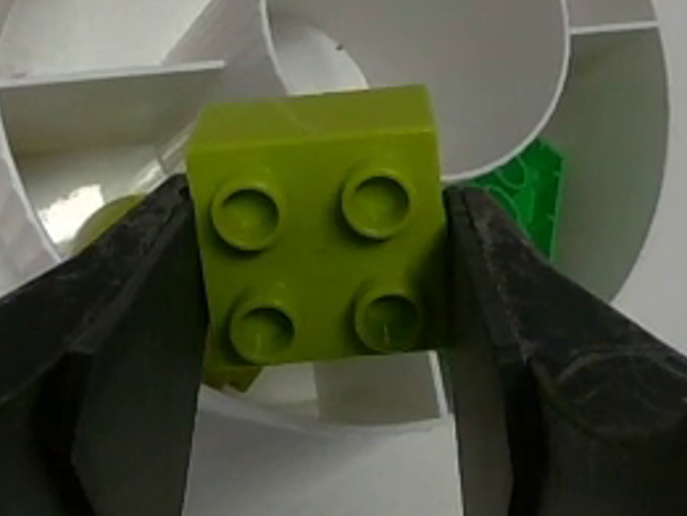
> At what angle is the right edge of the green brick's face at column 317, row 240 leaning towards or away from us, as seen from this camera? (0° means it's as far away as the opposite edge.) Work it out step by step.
Normal (right, down, forward): (0.00, 0.42, -0.91)
Result: towards us by 1°
